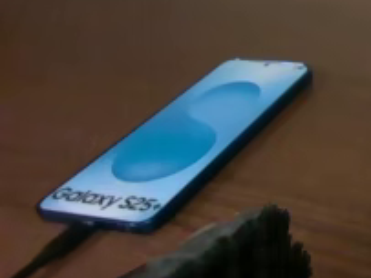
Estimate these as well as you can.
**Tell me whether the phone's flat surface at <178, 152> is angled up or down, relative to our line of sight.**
Up.

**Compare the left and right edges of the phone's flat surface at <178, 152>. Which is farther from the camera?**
The left edge.

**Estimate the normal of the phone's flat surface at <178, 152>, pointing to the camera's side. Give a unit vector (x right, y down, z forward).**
(-0.32, -0.79, -0.53)

